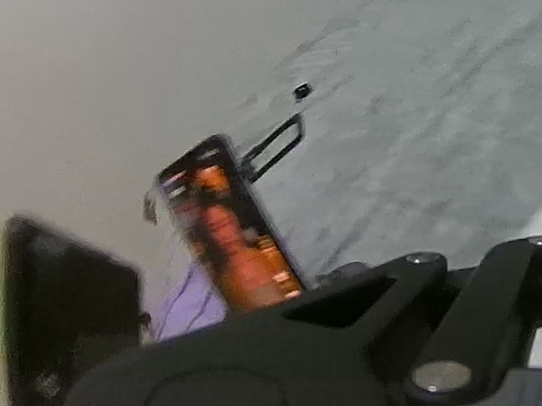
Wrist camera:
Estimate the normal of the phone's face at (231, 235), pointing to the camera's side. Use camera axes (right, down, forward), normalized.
[-0.45, 0.18, -0.87]
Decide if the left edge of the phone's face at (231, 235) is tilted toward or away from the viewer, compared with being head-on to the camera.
away
